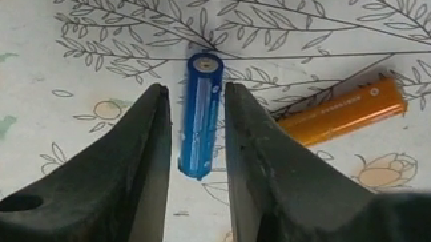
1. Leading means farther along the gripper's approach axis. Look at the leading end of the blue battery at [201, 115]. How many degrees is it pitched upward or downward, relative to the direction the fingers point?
65 degrees upward
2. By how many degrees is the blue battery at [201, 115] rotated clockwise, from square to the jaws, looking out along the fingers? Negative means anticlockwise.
7
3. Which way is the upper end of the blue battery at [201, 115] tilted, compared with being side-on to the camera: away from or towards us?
Towards us
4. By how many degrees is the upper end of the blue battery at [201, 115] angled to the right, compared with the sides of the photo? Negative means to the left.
7
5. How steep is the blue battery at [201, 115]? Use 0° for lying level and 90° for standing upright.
11 degrees
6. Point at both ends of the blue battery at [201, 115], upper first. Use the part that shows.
[208, 53] and [193, 178]
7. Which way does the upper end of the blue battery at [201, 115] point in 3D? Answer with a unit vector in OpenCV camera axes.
x=0.11, y=-0.82, z=-0.57
